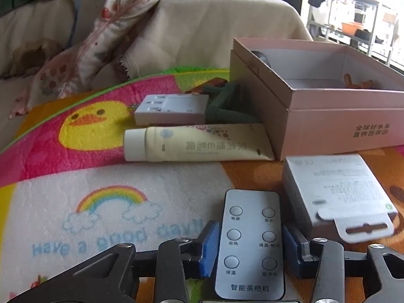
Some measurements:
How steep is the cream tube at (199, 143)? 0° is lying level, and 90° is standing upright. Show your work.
Ends: left (124, 147); right (274, 141)
Axis, right to left (right, down, forward): (-0.99, 0.04, -0.15)
Up: (-0.02, -0.82, -0.58)
Result: 4 deg
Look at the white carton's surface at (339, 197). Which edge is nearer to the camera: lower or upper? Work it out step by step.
Normal (right, down, forward): (-0.07, -0.82, -0.57)
Result: The lower edge
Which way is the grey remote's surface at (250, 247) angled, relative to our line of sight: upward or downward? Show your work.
Normal (right, down, forward): (-0.10, -0.76, -0.64)
Result: Upward
